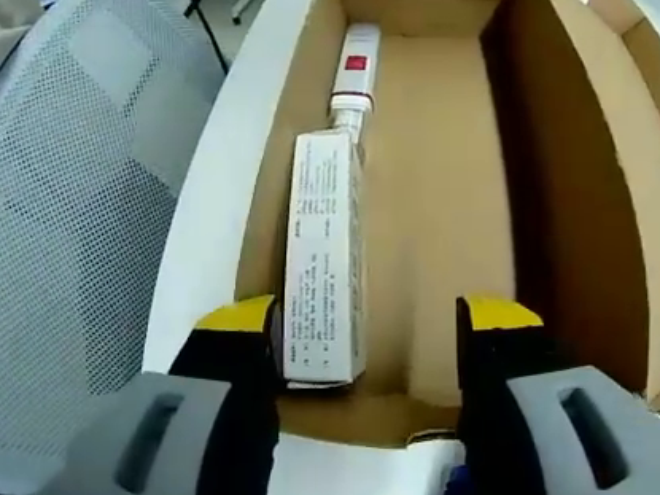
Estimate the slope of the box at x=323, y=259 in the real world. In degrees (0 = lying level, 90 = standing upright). 1°.
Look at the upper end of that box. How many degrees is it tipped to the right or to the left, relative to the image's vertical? 0°.
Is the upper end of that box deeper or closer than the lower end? Deeper.
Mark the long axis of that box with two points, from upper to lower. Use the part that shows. x=326, y=130 and x=325, y=386
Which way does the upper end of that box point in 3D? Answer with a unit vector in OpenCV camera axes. (0.01, -0.97, 0.26)
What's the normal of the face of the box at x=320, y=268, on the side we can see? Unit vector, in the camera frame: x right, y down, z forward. (-0.17, -0.27, -0.95)
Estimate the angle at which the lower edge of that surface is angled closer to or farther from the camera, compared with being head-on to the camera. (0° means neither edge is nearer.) 12° closer to the camera.
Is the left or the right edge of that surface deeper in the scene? The left edge.
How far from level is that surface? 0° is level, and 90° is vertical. 2°.
